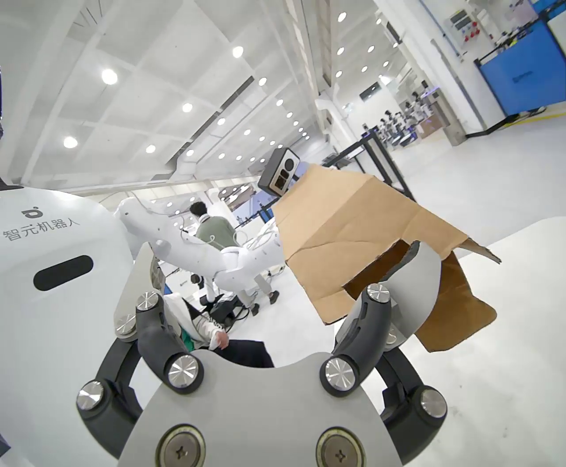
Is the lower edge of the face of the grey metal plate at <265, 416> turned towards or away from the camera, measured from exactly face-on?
Towards
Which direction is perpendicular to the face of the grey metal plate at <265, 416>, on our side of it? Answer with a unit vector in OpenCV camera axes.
[0.03, -0.81, -0.58]
